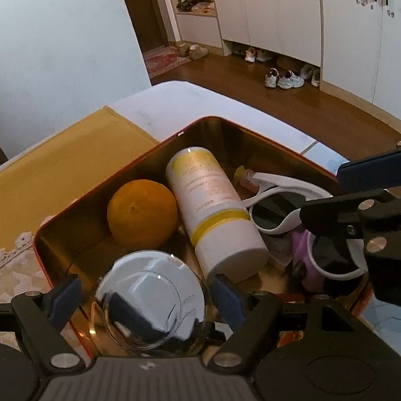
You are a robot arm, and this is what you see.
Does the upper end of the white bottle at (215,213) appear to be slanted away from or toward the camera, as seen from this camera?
Away.
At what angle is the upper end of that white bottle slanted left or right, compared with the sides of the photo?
22 degrees left.
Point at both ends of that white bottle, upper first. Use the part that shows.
(187,147) and (240,281)
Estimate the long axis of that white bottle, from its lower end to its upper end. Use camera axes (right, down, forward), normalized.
x=-0.29, y=-0.74, z=0.61
